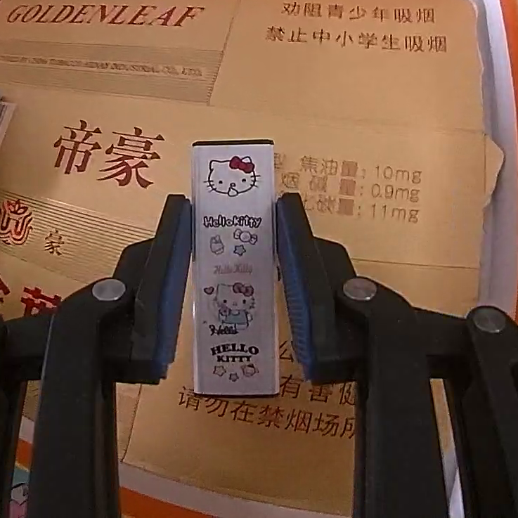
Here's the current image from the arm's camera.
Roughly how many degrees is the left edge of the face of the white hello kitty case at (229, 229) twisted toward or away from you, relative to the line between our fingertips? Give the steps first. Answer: Normal (right, down, forward): x=-0.02, y=0.11, z=-0.99
Line between the fingertips: x=1.00, y=-0.01, z=0.06
Result: Away from me by 5 deg.
